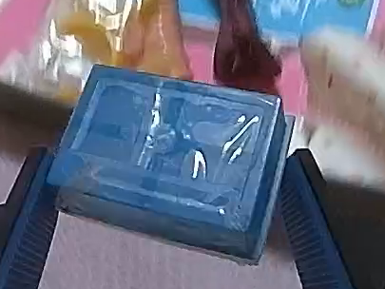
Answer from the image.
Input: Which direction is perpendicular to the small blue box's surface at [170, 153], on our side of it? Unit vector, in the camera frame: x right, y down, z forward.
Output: x=-0.19, y=-0.39, z=-0.90
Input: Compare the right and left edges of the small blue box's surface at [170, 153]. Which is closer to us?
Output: the right edge
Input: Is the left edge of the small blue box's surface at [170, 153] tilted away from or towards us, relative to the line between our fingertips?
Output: away from us
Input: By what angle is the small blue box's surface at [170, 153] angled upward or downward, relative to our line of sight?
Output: upward by 23°
